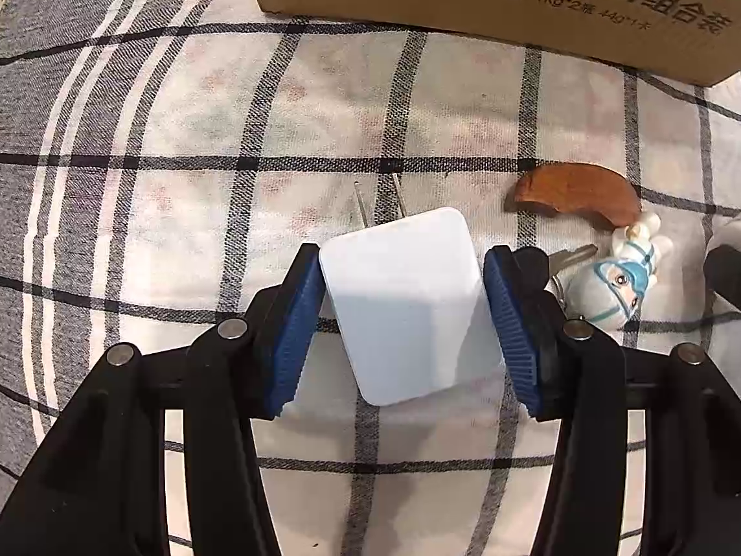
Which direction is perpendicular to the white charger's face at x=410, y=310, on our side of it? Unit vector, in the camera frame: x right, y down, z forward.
x=-0.07, y=0.25, z=-0.97
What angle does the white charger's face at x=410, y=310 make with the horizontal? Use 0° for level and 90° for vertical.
13°
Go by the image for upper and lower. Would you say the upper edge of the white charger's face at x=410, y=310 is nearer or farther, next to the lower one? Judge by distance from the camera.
Nearer
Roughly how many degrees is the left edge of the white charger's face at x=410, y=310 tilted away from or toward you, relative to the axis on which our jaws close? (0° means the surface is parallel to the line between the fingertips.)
0°
